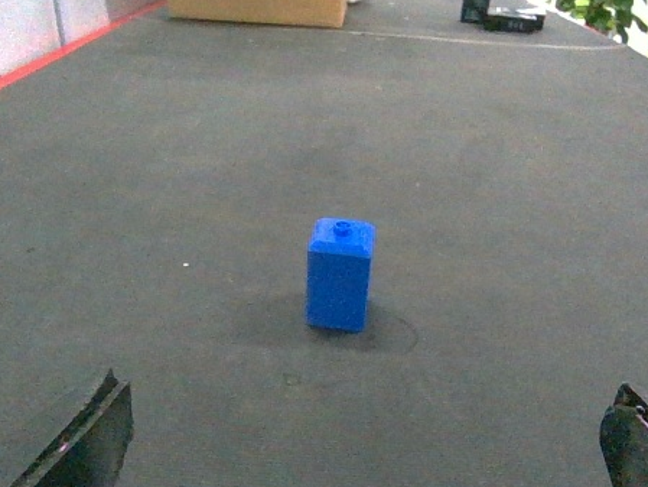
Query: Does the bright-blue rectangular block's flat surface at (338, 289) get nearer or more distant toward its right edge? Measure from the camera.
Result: Nearer
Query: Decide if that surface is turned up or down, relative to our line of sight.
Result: Down
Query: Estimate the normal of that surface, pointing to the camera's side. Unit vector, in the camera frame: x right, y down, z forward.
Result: x=-0.15, y=0.52, z=-0.84
